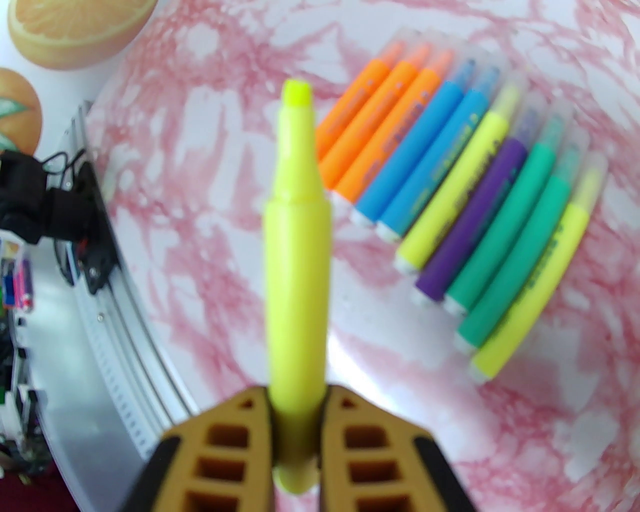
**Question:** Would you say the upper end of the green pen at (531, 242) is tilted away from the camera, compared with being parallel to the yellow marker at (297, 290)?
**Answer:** yes

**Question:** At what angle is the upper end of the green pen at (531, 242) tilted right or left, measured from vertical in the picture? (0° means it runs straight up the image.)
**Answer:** 29 degrees right

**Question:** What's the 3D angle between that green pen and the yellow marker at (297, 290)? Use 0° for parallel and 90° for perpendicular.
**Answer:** 35 degrees

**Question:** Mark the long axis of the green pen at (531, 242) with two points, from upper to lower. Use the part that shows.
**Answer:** (582, 128) and (458, 348)

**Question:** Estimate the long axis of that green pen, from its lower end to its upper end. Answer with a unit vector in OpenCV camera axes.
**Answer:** (0.58, -0.80, -0.14)

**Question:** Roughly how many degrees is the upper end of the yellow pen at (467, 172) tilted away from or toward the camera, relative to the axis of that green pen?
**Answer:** 0 degrees

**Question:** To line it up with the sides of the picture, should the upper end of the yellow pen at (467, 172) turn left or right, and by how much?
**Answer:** turn it 31 degrees left

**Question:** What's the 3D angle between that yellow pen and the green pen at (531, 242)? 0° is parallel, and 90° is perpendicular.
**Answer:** 0 degrees

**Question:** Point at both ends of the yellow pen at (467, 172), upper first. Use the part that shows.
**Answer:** (521, 72) and (400, 271)

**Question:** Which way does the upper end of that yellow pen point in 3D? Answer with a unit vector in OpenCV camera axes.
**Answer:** (0.58, -0.80, -0.14)

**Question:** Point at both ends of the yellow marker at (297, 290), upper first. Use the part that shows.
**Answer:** (298, 80) and (297, 493)

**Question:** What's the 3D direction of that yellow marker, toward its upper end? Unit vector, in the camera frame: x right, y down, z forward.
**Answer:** (0.02, -0.97, -0.23)

